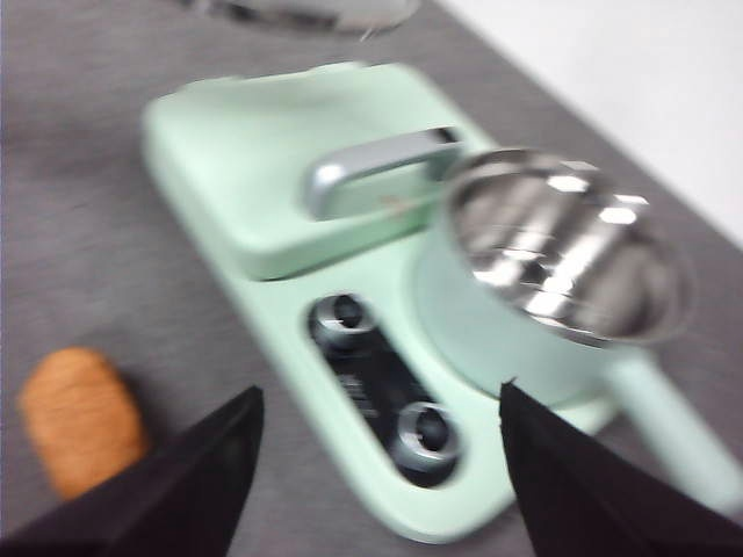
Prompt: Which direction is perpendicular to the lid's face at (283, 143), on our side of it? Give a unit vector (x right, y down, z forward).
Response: [0.23, -0.61, -0.76]

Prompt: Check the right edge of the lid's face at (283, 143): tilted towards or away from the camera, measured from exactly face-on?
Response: away

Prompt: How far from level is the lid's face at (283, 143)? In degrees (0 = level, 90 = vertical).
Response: 1 deg

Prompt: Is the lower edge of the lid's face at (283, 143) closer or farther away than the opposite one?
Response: closer

